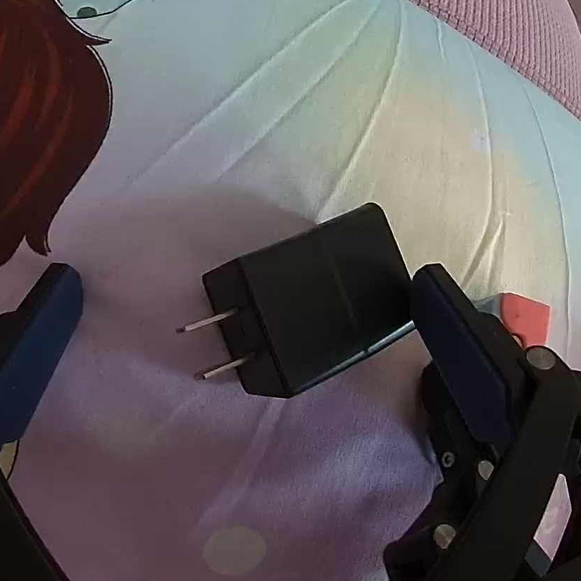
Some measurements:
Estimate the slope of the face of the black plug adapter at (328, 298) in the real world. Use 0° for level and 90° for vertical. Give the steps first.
Normal (right, down, forward): x=0.32, y=-0.16, z=-0.93
Up: x=0.36, y=-0.12, z=-0.92
Result: 3 deg
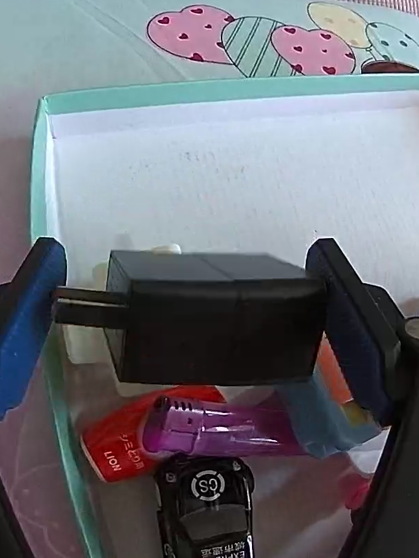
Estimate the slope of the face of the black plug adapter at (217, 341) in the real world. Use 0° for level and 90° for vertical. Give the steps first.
Normal (right, down, forward): x=0.14, y=0.45, z=-0.88
Up: x=0.20, y=-0.27, z=-0.94
Result: 43 deg
